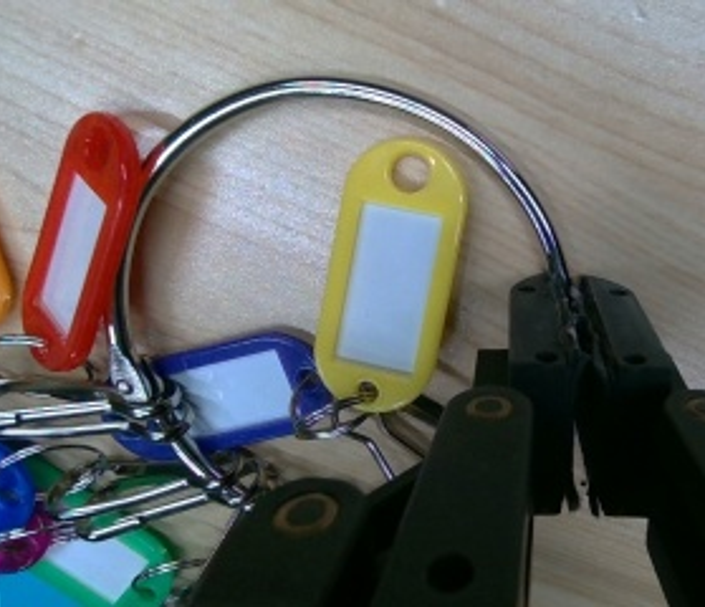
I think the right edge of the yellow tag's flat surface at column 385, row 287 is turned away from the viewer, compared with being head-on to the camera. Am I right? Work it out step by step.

Normal (right, down, forward): x=-0.28, y=0.25, z=-0.93
Result: Nope

